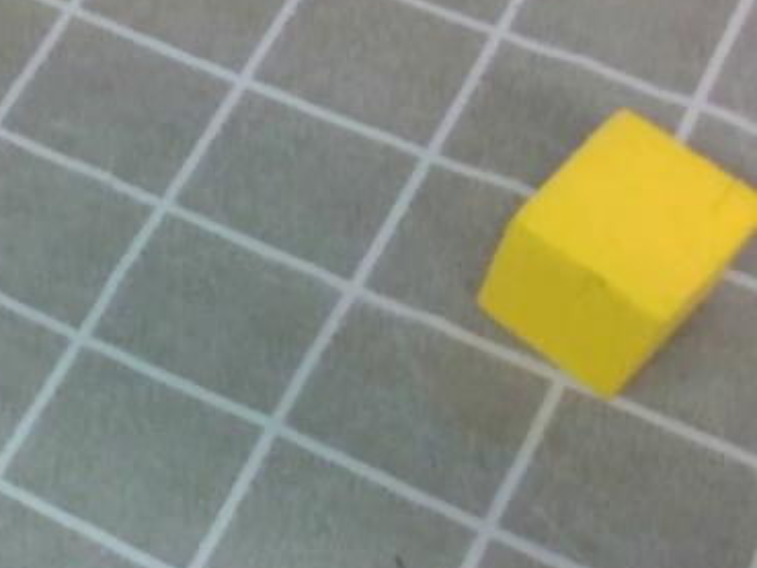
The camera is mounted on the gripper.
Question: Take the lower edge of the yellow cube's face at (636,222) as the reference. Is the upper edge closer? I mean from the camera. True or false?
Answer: False

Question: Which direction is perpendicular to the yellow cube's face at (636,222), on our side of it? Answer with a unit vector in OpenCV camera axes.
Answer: x=0.12, y=-0.48, z=-0.87

